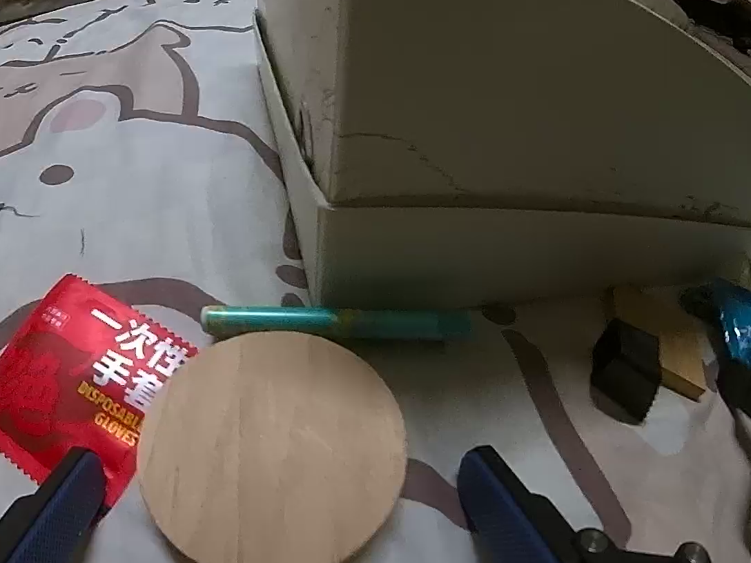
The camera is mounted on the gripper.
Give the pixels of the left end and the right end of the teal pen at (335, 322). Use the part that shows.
(200, 317) and (469, 328)
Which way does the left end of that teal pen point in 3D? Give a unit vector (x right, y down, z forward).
(-0.98, -0.05, -0.18)
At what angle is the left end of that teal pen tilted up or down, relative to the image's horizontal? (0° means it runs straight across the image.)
2 deg up
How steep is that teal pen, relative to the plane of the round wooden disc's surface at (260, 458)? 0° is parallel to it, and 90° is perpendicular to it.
3 deg
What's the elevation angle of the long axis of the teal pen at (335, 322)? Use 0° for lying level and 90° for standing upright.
0 deg
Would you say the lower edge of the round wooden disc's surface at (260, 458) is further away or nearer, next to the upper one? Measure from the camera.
Nearer
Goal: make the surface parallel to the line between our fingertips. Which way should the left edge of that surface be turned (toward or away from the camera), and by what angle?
Turn it 4 deg toward the camera
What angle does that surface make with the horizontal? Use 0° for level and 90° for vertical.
3 deg
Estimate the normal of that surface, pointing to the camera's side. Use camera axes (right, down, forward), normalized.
(0.12, -0.68, -0.72)
